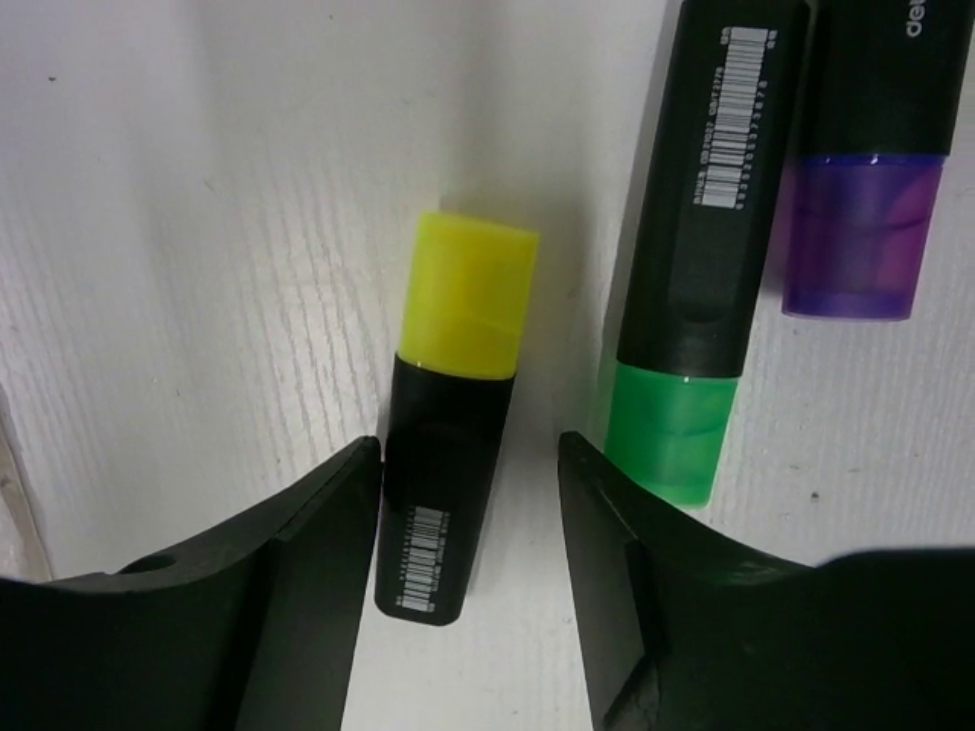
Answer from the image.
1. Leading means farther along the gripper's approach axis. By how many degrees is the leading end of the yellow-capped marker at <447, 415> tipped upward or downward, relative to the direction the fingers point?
Up by 60°.
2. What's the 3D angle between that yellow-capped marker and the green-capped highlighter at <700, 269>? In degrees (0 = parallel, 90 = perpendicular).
5°.
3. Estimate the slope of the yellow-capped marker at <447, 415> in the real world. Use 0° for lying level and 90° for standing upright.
0°.
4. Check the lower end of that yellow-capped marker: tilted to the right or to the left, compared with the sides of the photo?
Left.
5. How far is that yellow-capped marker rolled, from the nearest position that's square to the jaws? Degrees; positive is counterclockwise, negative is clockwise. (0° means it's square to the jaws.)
-11
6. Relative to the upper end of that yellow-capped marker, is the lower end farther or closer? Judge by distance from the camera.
Farther.
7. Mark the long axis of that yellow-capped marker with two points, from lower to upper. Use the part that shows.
<418, 622> and <476, 218>
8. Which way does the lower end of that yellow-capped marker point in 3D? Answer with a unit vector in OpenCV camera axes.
x=-0.15, y=0.93, z=0.33
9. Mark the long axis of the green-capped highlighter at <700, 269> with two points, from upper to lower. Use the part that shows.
<749, 0> and <657, 500>
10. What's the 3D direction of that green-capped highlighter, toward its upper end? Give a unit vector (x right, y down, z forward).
x=0.09, y=-0.96, z=-0.27
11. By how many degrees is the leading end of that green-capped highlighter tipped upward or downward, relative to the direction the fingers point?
Up by 56°.
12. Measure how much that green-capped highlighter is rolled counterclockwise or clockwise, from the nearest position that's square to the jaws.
CW by 7°.
